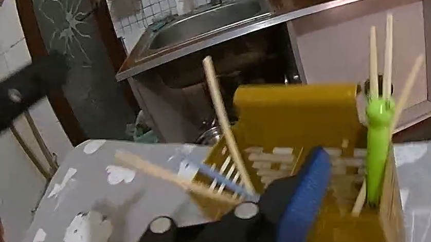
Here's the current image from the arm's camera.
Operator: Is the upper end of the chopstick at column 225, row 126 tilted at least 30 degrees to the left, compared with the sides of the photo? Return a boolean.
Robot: False
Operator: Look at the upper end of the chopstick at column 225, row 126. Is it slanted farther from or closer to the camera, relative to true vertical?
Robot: Farther
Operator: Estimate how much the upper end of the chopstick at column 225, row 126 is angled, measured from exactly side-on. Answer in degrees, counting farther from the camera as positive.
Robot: 0
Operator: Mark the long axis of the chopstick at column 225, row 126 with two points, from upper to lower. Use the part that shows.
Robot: column 205, row 56 and column 251, row 193
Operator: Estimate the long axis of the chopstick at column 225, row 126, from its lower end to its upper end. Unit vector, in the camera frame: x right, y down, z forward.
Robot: x=-0.31, y=-0.95, z=0.02
